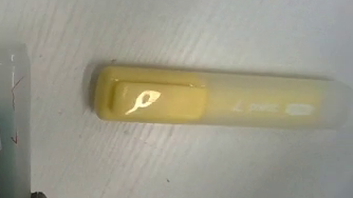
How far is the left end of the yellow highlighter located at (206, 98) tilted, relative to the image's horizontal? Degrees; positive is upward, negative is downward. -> 3
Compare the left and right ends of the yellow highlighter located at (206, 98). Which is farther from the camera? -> right
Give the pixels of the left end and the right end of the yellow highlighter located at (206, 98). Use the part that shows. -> (91, 92) and (350, 107)
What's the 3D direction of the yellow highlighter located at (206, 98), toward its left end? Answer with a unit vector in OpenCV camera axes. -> (-0.86, -0.07, -0.51)
